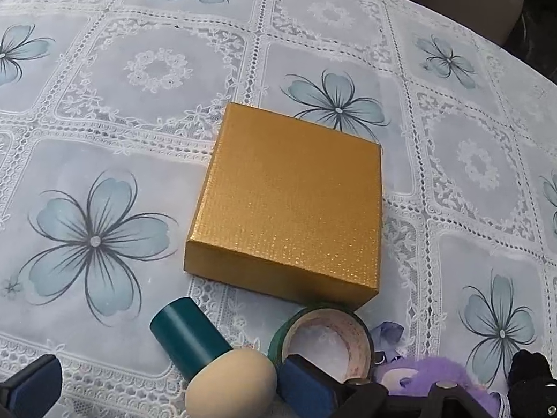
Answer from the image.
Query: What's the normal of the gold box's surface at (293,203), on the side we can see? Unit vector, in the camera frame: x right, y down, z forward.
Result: x=0.24, y=-0.49, z=-0.84
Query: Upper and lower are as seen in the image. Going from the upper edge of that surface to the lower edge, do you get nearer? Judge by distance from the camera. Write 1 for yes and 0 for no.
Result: 1
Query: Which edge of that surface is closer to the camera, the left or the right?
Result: left
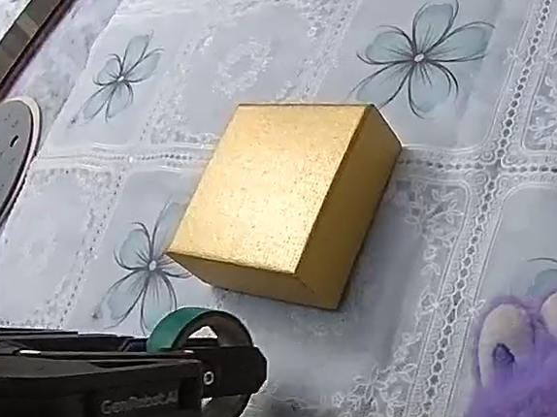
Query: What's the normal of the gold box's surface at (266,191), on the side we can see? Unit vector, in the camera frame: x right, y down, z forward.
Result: x=-0.54, y=-0.48, z=-0.69
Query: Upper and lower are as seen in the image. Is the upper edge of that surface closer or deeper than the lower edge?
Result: deeper
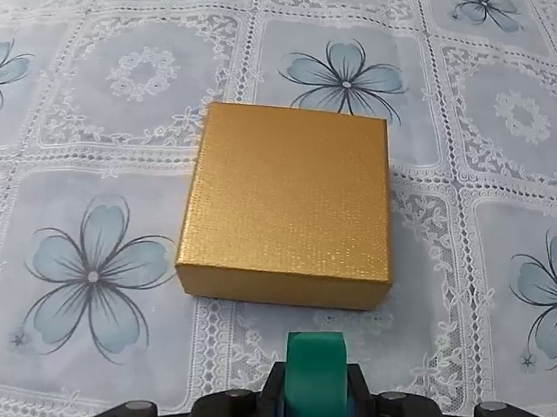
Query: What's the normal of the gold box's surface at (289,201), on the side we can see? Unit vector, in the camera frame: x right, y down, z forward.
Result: x=0.05, y=-0.48, z=-0.87
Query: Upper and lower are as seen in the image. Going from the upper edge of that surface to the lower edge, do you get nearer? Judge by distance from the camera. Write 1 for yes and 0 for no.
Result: 1
